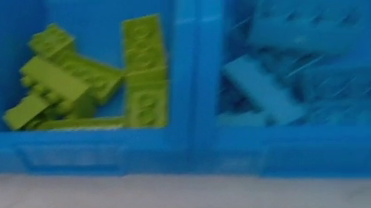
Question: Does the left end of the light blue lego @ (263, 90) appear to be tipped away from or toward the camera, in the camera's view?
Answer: Away.

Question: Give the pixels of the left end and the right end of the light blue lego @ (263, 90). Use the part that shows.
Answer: (230, 59) and (298, 121)

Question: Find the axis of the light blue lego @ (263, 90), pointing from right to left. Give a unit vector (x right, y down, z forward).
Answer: (-0.57, -0.63, 0.52)

